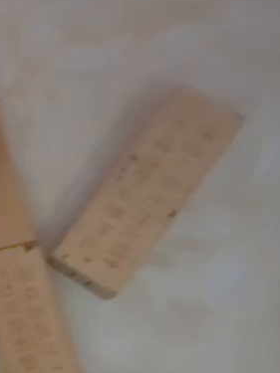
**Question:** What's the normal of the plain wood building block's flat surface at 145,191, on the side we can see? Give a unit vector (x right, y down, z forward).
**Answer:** (0.29, -0.27, -0.92)

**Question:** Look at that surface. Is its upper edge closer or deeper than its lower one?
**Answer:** Deeper

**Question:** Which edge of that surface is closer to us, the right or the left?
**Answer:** Left

